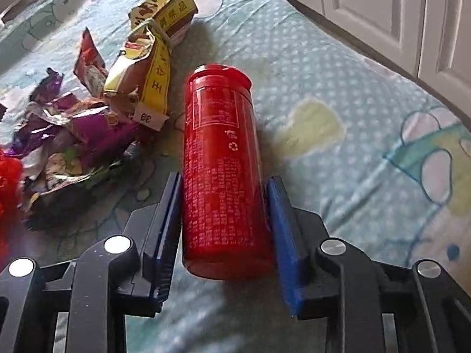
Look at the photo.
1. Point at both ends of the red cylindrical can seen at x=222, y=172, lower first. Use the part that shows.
x=230, y=279 and x=215, y=64
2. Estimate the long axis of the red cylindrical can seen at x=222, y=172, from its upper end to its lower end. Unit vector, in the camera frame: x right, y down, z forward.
[0.08, 0.85, -0.52]
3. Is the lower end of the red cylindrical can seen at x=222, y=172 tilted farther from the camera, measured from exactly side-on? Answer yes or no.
No
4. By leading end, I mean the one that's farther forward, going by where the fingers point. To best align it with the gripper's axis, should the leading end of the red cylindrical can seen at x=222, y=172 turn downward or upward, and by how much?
Turn it downward by 31°
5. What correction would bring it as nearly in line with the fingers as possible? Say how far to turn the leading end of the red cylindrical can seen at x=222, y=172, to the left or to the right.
Turn it to the right by 4°
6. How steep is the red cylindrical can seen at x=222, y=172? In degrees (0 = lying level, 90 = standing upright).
1°
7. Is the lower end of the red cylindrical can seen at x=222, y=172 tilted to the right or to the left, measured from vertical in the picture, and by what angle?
To the right by 4°
